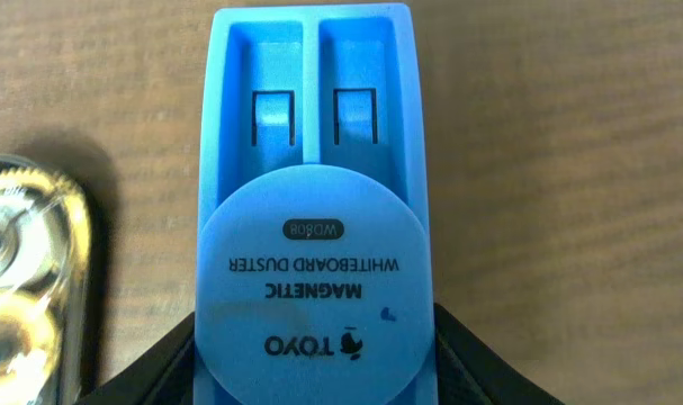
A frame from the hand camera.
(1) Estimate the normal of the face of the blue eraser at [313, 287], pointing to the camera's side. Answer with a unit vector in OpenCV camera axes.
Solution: x=0.05, y=-0.14, z=-0.99
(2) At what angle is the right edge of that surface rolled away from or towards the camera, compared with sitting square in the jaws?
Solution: 0°
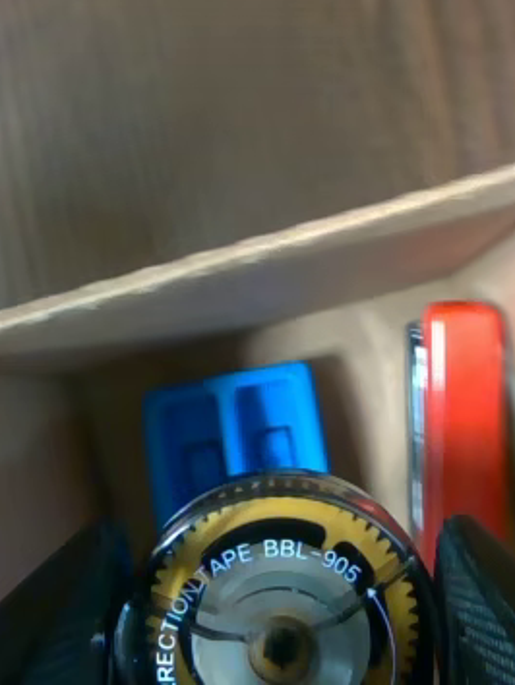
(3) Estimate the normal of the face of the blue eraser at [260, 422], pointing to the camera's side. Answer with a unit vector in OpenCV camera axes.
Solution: x=-0.15, y=-0.05, z=-0.99
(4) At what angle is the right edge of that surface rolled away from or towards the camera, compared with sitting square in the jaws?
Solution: 6° towards
